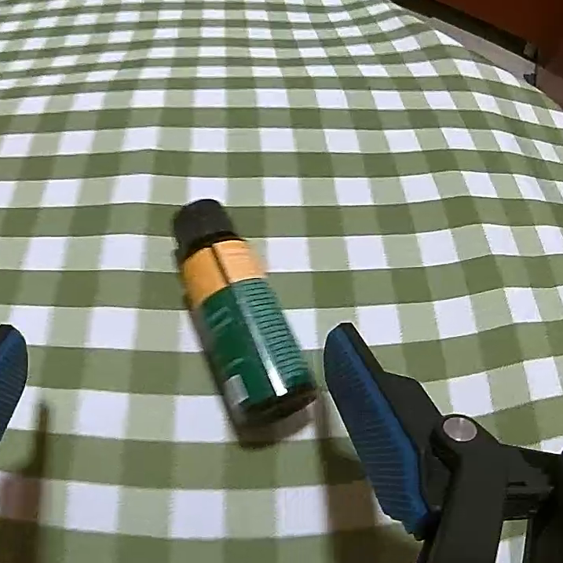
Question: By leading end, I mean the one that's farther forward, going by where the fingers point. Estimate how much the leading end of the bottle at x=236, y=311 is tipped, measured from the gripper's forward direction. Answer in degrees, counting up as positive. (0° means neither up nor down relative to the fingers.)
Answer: 34

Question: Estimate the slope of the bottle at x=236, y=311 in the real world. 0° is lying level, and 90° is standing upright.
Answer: 1 deg.

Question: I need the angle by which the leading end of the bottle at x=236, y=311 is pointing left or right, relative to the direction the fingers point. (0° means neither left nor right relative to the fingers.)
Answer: Left by 20 deg.

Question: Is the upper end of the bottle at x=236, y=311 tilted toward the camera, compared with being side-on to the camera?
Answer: No.

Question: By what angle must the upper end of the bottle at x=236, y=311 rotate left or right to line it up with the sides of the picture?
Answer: Turn it right by 23 deg.

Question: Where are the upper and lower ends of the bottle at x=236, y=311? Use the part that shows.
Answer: x=191, y=203 and x=280, y=418

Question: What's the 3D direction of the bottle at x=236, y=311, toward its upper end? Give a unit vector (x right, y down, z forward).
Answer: x=-0.40, y=-0.81, z=0.44

